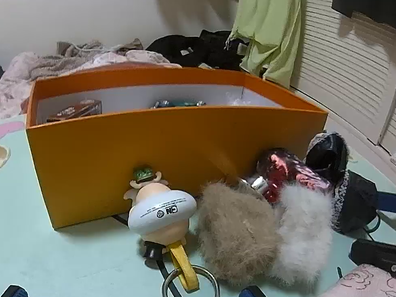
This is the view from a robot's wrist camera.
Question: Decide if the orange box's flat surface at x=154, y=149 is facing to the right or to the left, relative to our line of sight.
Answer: To the right

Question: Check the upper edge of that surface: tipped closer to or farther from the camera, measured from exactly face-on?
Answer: Closer to the camera

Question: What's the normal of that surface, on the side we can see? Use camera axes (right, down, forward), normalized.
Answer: x=0.48, y=0.50, z=-0.73

